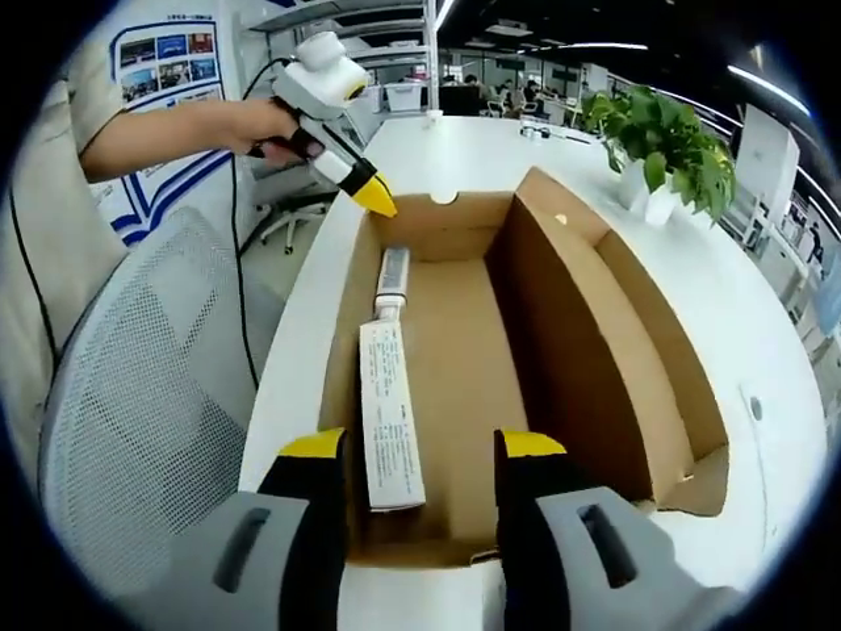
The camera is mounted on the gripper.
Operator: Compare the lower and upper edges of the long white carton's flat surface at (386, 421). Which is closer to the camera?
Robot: Lower.
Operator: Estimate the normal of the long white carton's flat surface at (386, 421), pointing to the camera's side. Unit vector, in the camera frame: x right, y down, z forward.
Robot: [-0.06, -0.65, -0.76]
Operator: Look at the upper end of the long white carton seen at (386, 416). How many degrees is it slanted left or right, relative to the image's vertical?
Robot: Left by 6 degrees.
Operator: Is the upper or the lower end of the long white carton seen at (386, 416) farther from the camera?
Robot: Upper.
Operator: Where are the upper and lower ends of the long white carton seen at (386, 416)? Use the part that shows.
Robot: (378, 321) and (398, 510)
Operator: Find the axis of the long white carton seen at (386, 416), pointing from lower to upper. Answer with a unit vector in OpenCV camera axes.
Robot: [-0.15, -0.75, 0.65]
